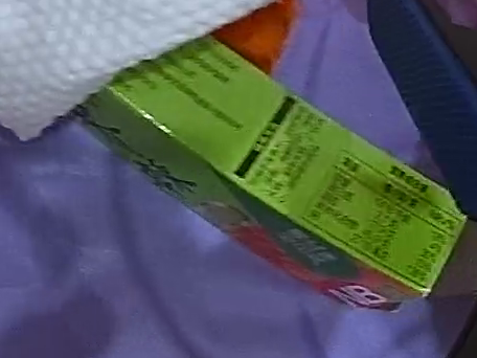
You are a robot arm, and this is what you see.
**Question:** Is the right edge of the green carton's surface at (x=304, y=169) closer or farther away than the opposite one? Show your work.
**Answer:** Normal (right, down, forward): (0.25, -0.06, -0.97)
Result: Farther away.

